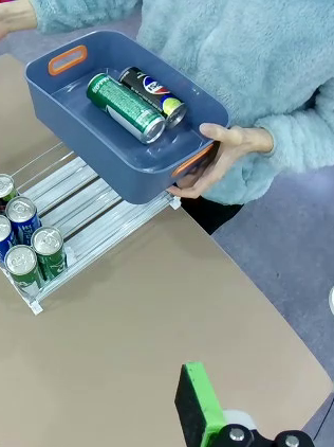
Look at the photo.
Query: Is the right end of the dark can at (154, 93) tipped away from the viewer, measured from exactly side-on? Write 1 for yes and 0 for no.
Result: 0
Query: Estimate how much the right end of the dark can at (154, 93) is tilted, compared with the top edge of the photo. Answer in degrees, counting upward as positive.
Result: -38
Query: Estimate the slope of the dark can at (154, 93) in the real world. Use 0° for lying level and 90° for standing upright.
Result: 2°
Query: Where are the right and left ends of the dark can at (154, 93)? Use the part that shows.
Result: (183, 117) and (124, 71)
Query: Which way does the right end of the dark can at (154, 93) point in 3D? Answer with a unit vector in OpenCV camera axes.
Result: [0.70, 0.70, -0.17]
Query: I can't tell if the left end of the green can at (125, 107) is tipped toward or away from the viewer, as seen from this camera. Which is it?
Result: Away from the viewer
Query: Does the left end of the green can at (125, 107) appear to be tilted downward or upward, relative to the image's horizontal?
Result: Upward
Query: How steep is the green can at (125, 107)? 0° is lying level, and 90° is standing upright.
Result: 2°
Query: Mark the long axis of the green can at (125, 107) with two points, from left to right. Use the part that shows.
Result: (90, 81) and (160, 135)
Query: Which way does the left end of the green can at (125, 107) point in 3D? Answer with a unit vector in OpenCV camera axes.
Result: [-0.71, -0.68, 0.17]
